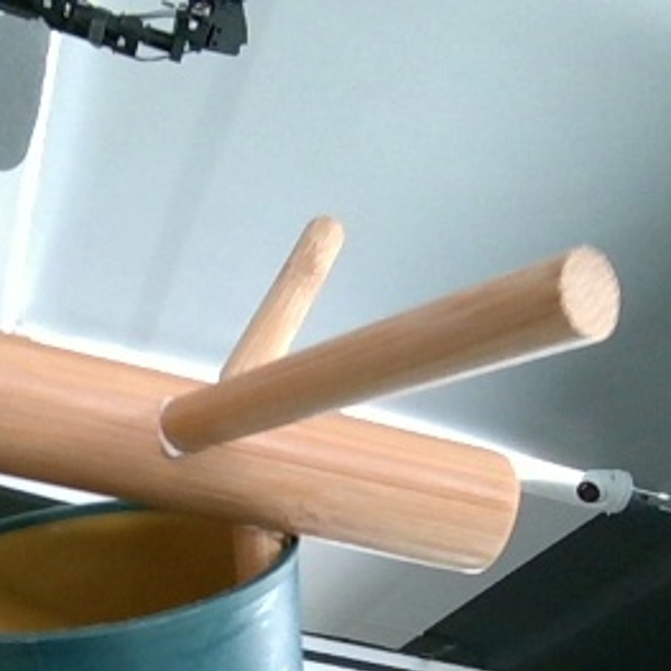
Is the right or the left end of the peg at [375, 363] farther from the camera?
Left.

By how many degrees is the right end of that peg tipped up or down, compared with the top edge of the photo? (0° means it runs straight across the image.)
17 degrees up.

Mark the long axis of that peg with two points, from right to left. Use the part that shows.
[620, 287] and [158, 431]

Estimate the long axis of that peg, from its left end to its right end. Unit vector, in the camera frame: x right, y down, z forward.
(0.72, -0.24, -0.65)

